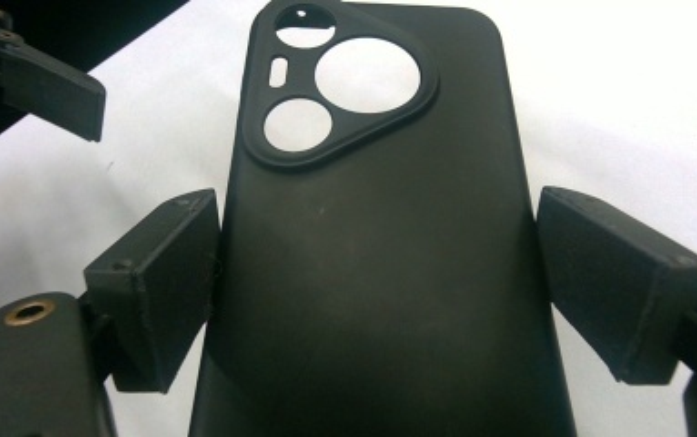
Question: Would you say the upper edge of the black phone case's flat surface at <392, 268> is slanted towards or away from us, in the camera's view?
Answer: away from us

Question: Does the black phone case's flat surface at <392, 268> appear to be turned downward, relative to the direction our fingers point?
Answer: no

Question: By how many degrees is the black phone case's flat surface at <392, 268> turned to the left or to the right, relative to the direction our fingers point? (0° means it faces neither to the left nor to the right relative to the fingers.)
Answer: 0°

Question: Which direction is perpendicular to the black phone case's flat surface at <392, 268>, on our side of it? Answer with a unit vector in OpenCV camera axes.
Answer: (0.01, -0.35, -0.94)

